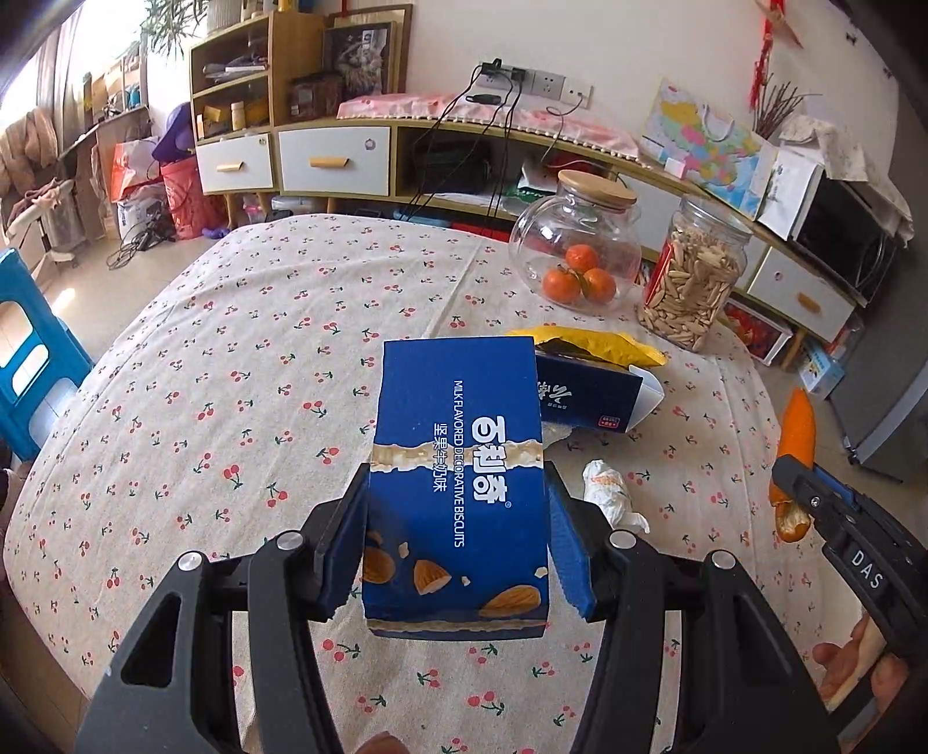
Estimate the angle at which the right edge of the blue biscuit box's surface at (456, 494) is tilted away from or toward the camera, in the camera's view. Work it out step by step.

Normal (right, down, forward): [-0.05, -0.53, -0.84]
Result: 4 deg toward the camera

